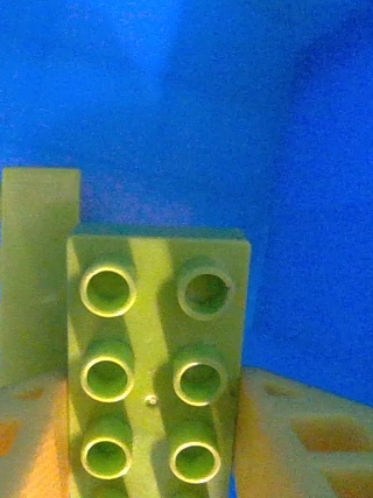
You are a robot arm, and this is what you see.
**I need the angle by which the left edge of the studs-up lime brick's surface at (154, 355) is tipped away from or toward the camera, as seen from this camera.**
2° toward

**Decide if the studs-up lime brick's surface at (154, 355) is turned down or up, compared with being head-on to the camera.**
down

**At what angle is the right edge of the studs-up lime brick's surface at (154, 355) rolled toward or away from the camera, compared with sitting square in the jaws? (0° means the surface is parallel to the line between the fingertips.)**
2° away

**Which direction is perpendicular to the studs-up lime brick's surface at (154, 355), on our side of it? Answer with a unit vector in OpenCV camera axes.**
x=0.11, y=0.20, z=-0.97

